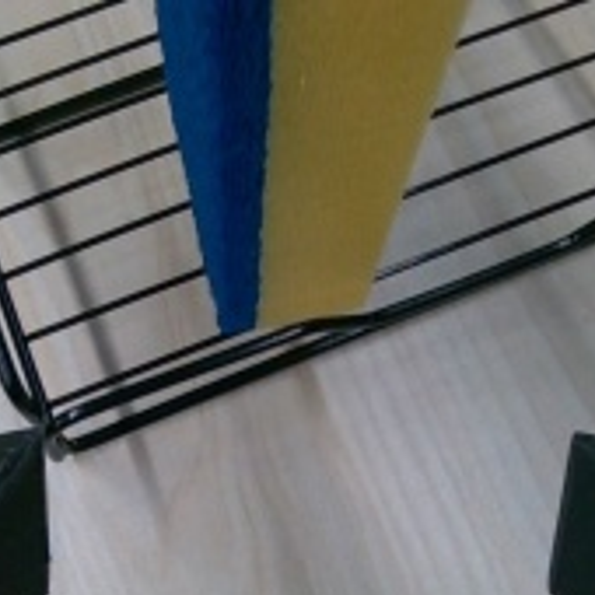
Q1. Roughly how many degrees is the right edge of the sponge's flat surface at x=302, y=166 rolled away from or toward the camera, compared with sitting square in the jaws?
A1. 12 deg away from the camera

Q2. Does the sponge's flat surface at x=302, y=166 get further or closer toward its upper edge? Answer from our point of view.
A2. Closer

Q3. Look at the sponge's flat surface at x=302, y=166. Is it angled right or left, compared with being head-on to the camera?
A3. Right

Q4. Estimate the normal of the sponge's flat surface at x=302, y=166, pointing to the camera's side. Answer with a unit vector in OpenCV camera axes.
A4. x=0.25, y=0.88, z=-0.41

